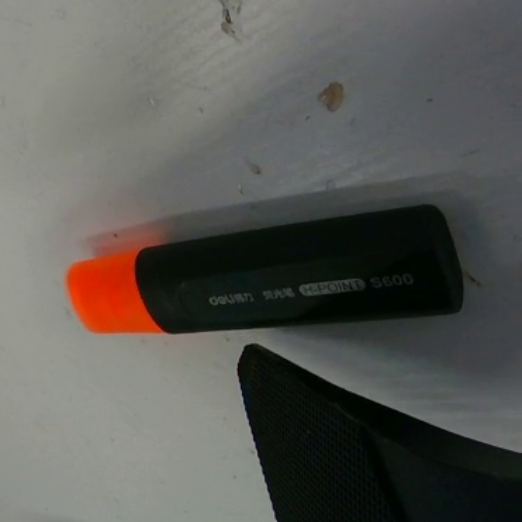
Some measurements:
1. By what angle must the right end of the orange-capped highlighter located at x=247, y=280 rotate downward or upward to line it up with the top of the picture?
turn it 7 degrees down
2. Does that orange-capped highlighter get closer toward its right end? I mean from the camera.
yes
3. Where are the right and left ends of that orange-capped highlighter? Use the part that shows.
x=459, y=254 and x=69, y=302
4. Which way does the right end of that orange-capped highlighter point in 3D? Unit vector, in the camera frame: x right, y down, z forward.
[0.88, -0.13, -0.45]
